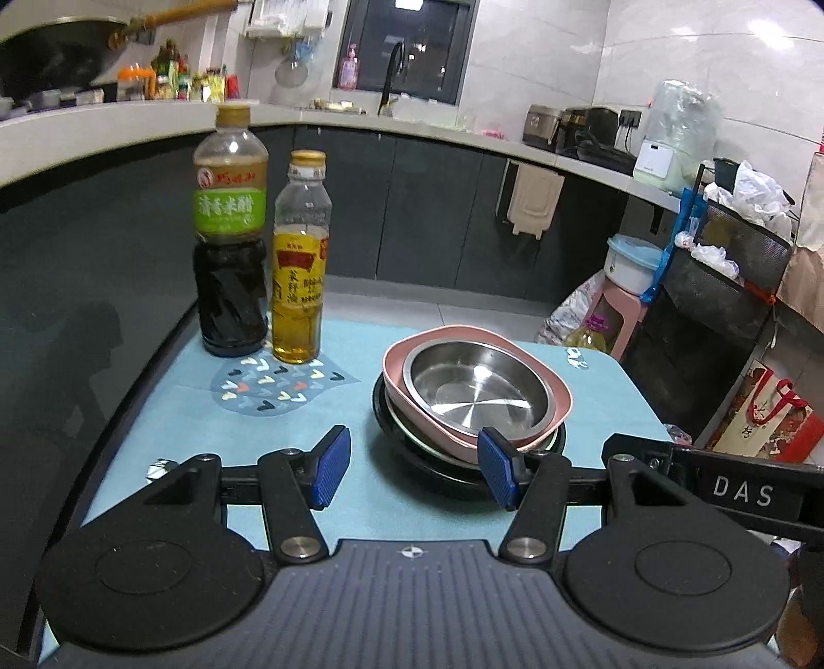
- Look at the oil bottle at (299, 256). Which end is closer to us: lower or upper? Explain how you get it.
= Ends: upper (307, 150); lower (298, 363)
Axis, lower to upper (right, down, forward): x=0.14, y=-0.87, z=-0.46
Result: the upper end
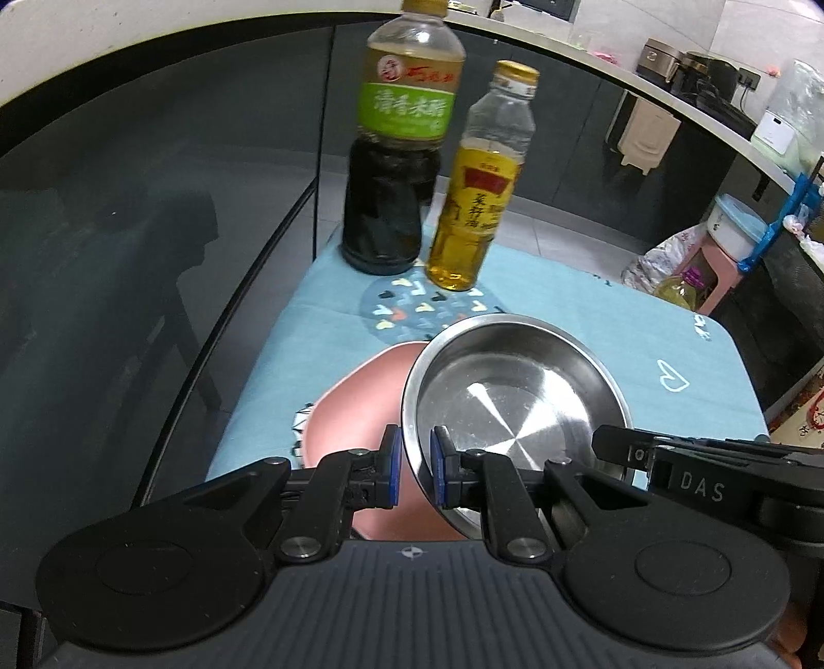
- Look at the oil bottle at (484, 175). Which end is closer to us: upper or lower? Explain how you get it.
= Ends: upper (520, 63); lower (446, 289)
Axis, lower to upper (right, down, forward): x=0.20, y=-0.69, z=-0.69
Result: the upper end
